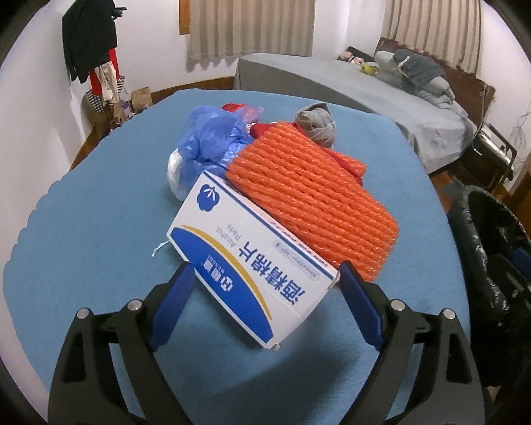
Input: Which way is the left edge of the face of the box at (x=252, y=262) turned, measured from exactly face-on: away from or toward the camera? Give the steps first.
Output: Normal (right, down, forward): [-0.27, -0.21, -0.94]
Result: Away from the camera.
